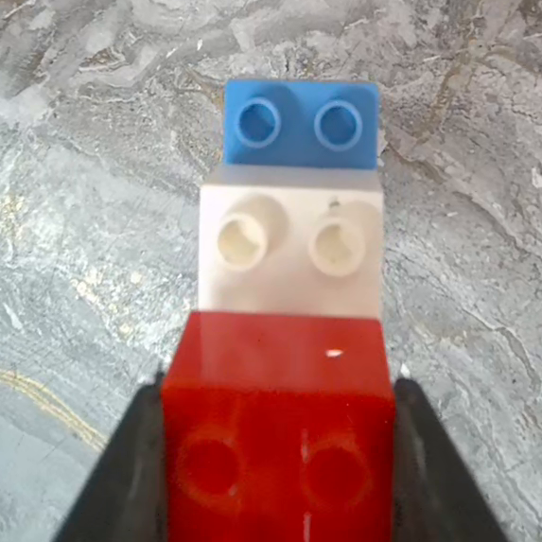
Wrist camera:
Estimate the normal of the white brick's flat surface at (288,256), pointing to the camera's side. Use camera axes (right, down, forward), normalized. (-0.12, 0.38, -0.92)
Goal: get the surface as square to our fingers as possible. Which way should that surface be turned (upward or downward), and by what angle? turn it 21 degrees downward
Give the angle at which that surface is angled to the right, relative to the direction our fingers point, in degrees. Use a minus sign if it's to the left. -6
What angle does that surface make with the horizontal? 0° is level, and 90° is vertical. 5 degrees
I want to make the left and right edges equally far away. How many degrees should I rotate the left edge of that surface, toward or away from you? turn it 6 degrees toward me
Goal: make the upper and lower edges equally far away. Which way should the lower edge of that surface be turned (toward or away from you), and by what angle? turn it 21 degrees toward me
